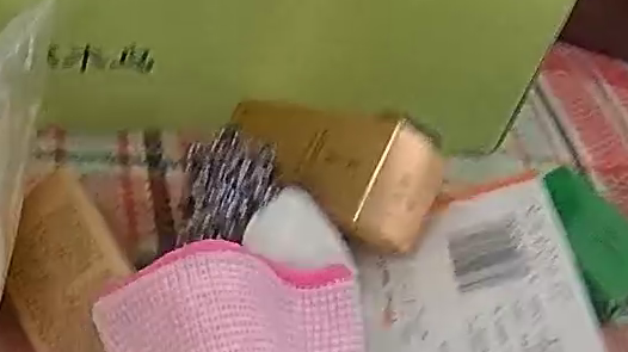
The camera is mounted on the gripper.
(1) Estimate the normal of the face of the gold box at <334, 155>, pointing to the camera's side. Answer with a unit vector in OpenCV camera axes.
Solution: (-0.64, -0.41, -0.65)
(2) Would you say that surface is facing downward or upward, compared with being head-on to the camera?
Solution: Up
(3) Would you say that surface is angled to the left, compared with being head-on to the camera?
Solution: Yes
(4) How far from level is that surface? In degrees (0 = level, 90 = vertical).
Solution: 61 degrees
